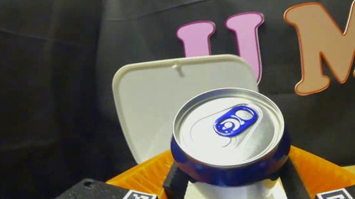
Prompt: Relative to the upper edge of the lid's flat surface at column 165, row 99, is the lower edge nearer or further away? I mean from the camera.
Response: Further away.

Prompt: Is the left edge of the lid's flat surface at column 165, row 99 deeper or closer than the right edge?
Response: Deeper.

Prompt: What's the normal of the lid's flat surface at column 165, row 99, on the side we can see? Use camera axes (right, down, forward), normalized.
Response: (-0.27, 0.29, -0.92)

